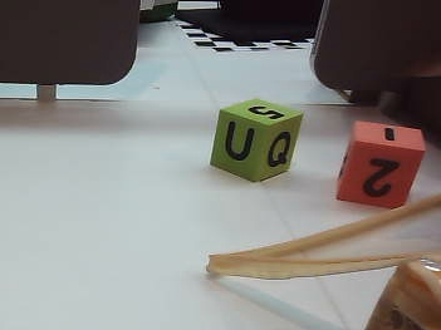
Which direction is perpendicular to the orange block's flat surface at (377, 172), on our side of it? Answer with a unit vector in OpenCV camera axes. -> (-0.15, 0.31, -0.94)
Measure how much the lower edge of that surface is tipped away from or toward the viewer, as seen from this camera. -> 19 deg away
